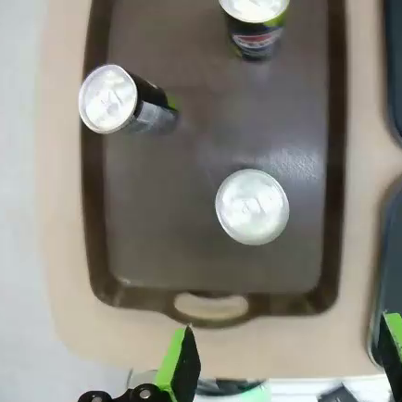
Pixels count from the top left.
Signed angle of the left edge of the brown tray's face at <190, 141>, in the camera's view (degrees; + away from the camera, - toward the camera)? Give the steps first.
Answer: Normal (right, down, forward): [-0.17, 0.14, -0.97]
Result: 12
